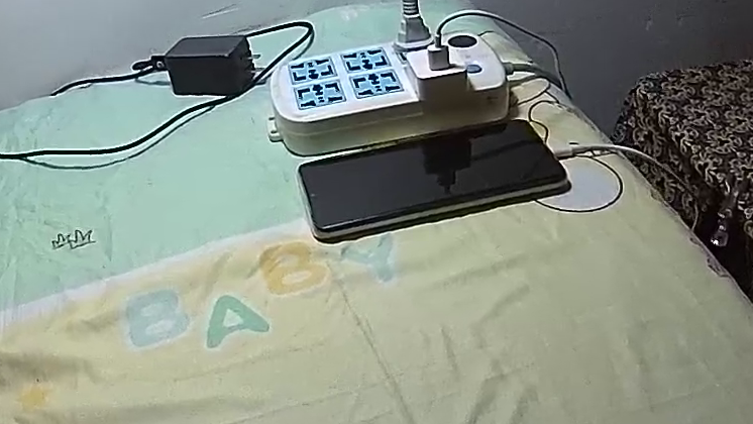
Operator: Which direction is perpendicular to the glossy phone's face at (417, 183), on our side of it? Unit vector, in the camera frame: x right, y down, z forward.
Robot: (-0.08, -0.78, -0.62)
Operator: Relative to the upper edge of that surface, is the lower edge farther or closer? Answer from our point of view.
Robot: Closer
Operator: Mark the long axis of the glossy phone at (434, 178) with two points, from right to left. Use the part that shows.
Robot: (562, 149) and (305, 209)
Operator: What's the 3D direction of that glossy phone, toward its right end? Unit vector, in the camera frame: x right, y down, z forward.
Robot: (0.96, -0.24, 0.16)
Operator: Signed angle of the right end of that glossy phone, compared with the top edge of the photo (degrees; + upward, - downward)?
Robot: 13
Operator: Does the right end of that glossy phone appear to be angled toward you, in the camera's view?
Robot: No
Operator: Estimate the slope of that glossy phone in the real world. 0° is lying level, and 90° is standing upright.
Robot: 1 degree
